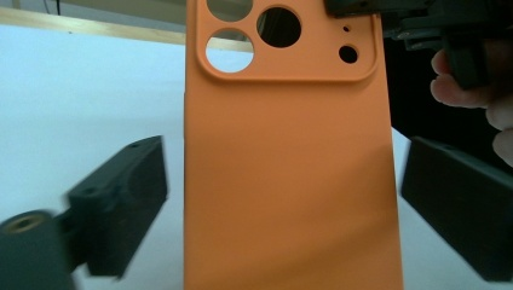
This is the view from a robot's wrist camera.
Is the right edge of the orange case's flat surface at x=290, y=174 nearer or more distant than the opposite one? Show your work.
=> Normal (right, down, forward): x=0.10, y=-0.09, z=-0.99
Result: more distant
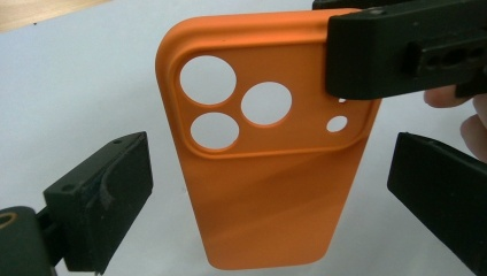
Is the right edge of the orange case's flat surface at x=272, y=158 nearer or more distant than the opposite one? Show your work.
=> Normal (right, down, forward): x=0.08, y=0.64, z=-0.76
Result: more distant
